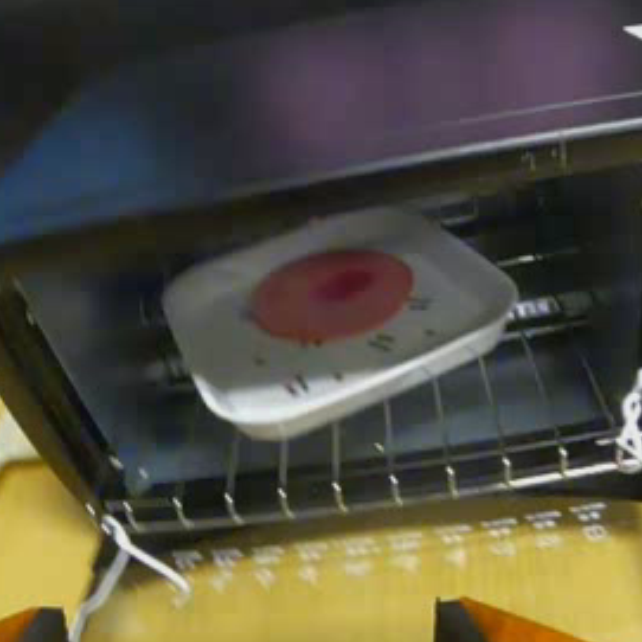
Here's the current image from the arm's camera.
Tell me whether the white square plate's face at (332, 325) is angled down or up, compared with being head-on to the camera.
Up

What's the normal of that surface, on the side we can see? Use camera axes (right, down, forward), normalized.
x=-0.23, y=-0.74, z=-0.63

